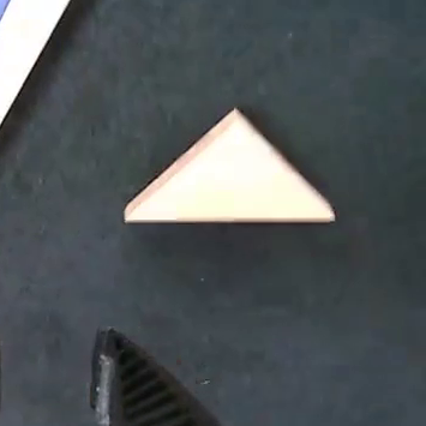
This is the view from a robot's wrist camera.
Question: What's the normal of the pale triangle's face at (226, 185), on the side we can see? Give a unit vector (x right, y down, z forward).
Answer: [0.11, 0.53, -0.84]

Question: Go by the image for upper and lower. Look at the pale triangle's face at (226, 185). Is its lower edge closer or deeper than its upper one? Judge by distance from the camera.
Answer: deeper

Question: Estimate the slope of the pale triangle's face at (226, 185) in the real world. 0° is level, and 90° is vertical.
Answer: 2 degrees

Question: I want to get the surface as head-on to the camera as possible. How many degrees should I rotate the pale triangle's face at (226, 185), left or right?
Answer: turn it left by 9 degrees

